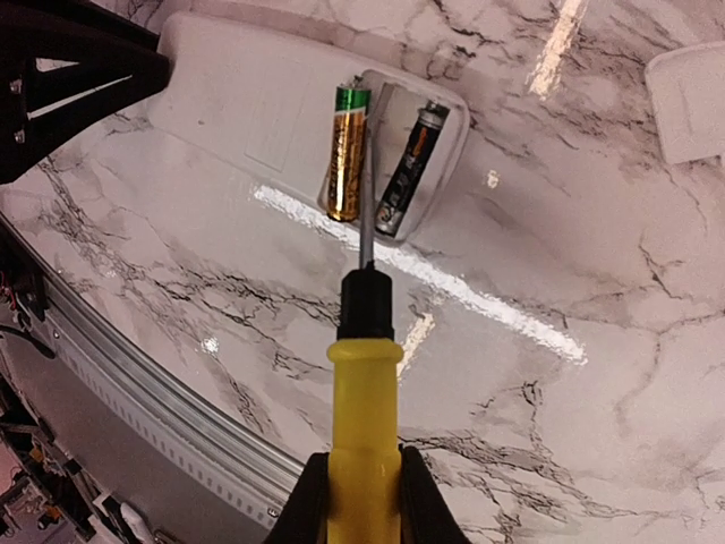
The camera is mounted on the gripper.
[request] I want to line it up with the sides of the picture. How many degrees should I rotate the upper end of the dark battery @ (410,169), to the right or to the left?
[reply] turn it 24 degrees to the left
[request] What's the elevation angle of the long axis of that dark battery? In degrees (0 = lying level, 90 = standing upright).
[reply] 3 degrees
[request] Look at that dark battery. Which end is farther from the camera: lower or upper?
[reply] the lower end
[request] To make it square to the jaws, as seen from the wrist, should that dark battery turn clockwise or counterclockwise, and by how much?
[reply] turn it 22 degrees counterclockwise
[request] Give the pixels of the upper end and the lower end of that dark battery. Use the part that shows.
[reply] (439,105) and (380,232)
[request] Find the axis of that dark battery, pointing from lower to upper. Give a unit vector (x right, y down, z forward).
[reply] (0.37, -0.81, -0.45)
